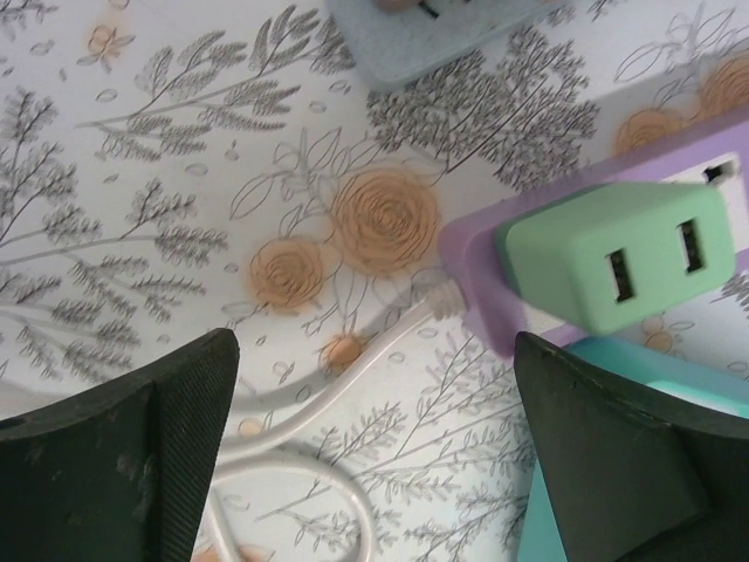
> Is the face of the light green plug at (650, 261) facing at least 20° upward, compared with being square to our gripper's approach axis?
Yes
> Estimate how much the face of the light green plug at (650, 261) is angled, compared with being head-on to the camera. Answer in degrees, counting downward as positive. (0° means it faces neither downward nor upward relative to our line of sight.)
9
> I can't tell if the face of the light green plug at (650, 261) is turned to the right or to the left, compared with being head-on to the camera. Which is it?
Right
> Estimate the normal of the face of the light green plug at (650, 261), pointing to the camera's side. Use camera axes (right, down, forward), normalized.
[0.10, 0.17, -0.98]
